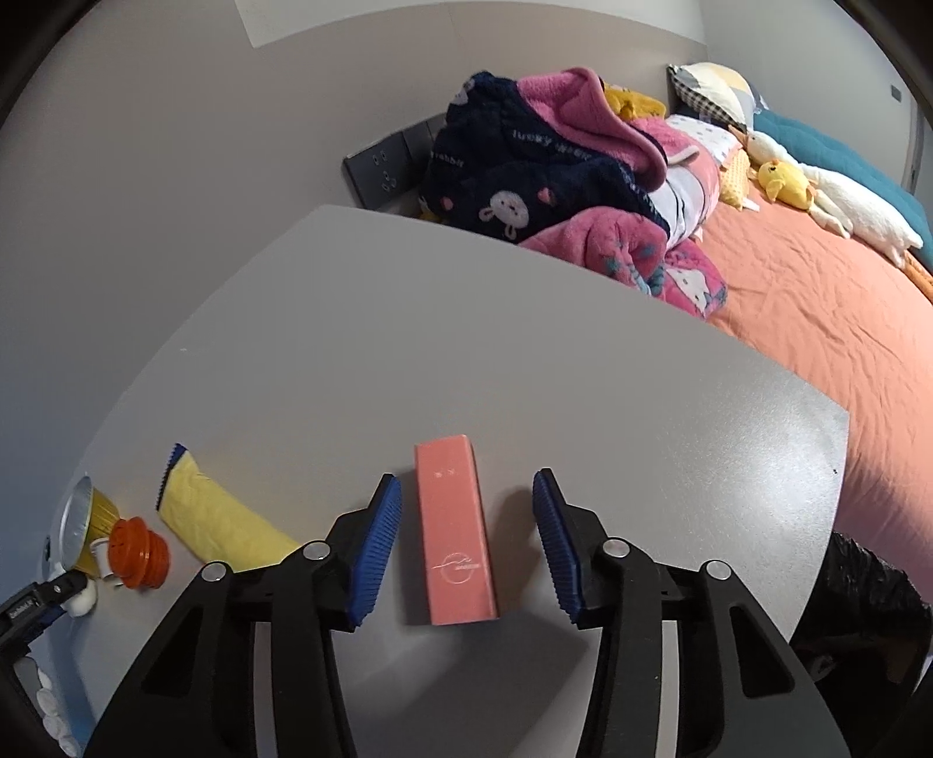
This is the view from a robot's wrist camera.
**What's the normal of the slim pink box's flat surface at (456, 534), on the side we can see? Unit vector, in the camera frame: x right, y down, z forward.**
(-0.18, -0.58, -0.80)

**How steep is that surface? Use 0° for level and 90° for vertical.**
2 degrees.

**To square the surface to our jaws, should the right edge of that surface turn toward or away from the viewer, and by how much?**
Turn it 10 degrees away from the viewer.

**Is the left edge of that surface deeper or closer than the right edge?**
Deeper.

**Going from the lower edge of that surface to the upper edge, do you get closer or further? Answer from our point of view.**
Further.

